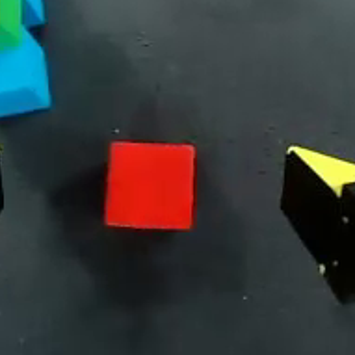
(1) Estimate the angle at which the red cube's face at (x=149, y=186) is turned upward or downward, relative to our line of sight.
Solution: 1° up.
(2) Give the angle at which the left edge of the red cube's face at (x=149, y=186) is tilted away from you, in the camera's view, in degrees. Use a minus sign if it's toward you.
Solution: 4
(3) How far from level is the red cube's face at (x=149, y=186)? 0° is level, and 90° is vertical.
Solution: 2°.
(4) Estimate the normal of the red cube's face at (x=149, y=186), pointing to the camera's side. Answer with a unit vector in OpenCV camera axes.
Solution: x=-0.01, y=-0.04, z=-1.00
